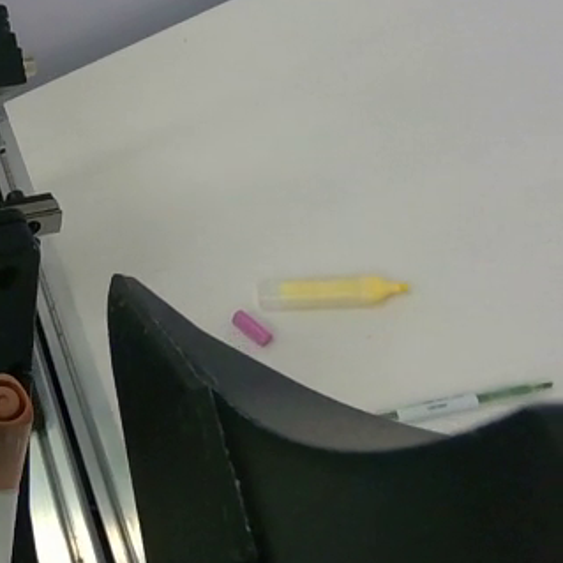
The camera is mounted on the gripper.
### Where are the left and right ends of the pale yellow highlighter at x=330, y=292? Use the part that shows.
x=258, y=297 and x=408, y=288

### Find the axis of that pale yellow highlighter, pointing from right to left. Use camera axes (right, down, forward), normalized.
(-0.99, 0.09, 0.08)

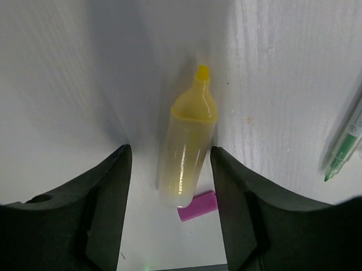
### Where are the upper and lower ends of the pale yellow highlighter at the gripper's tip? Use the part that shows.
x=204, y=65 and x=171, y=206

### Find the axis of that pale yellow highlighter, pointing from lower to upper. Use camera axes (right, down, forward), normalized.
(0.17, -0.78, -0.61)

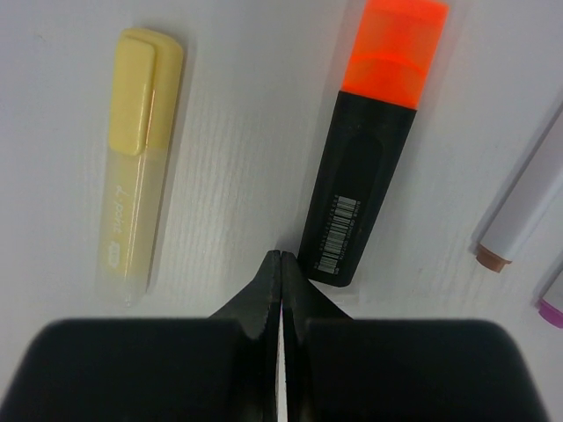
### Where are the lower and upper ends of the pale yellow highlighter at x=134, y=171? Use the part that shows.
x=120, y=305 and x=150, y=30

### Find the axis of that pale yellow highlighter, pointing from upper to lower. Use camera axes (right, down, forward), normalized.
(-0.25, 0.91, 0.33)

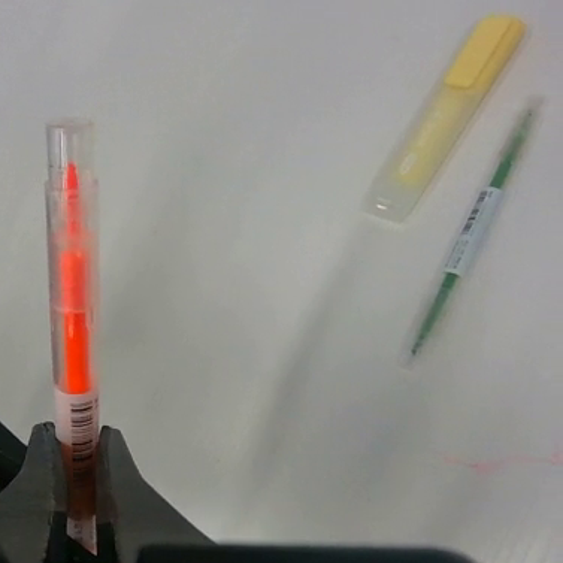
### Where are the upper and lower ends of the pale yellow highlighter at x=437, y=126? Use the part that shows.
x=511, y=17 and x=378, y=215

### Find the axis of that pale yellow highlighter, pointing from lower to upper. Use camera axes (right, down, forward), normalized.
(0.52, -0.85, 0.03)

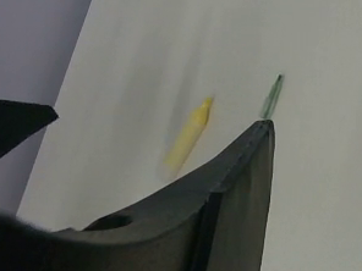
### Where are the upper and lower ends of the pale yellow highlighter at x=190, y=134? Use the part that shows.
x=211, y=97 and x=168, y=173

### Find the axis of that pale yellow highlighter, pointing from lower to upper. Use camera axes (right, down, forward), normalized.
(0.43, -0.82, -0.39)

